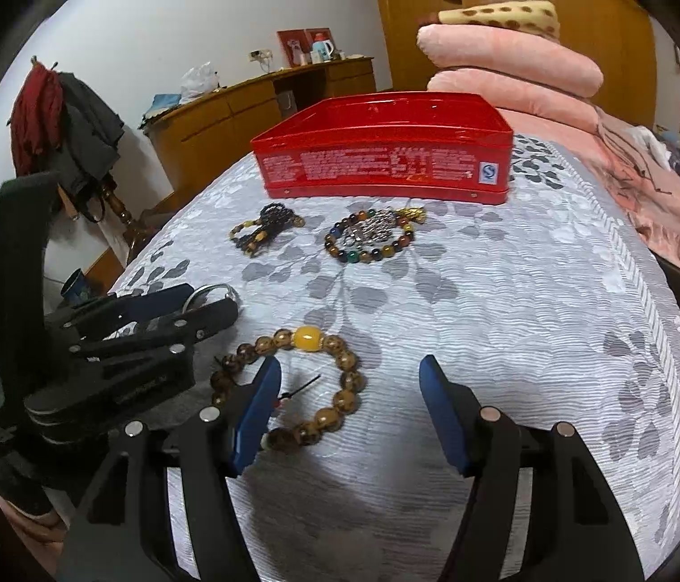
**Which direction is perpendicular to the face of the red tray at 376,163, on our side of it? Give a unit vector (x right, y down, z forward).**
[-0.30, 0.74, -0.61]

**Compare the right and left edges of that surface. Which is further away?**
Left

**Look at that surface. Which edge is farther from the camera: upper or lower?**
Lower

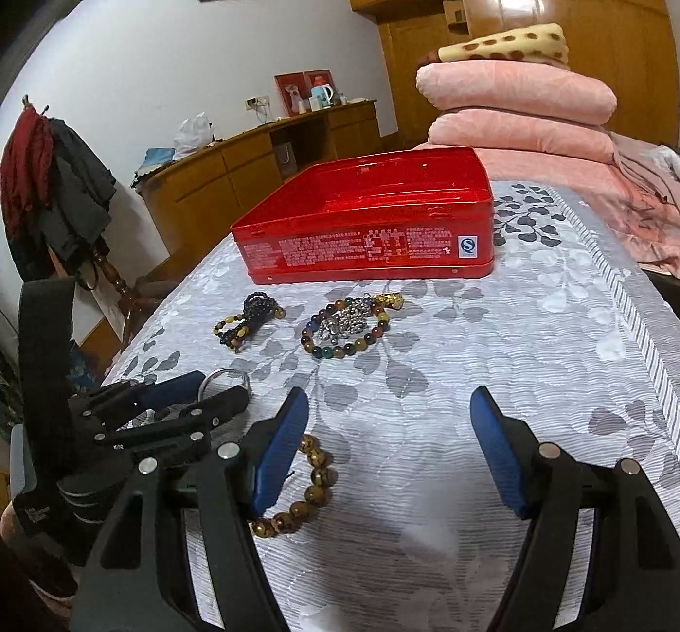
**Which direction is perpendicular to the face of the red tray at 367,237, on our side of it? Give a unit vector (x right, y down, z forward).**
[-0.29, 0.67, -0.69]

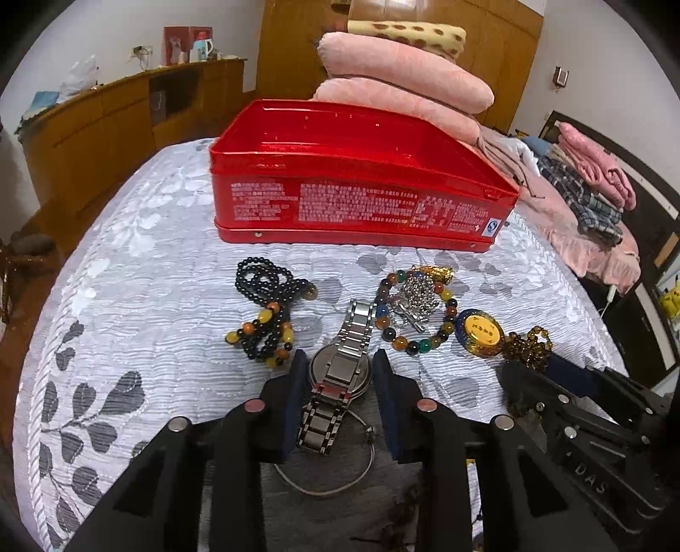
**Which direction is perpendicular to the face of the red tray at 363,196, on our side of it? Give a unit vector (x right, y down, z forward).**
[0.15, 0.73, -0.67]

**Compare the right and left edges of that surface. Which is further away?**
Right

